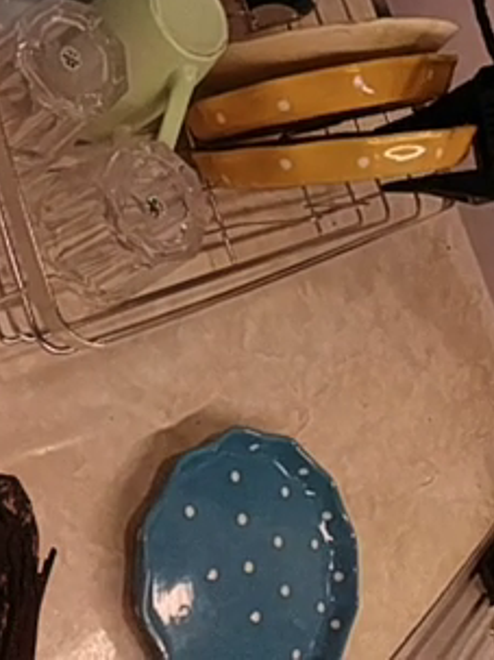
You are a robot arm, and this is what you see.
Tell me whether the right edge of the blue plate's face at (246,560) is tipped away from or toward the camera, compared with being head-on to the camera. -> Away.
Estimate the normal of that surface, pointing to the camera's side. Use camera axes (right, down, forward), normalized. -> [0.70, -0.18, -0.69]
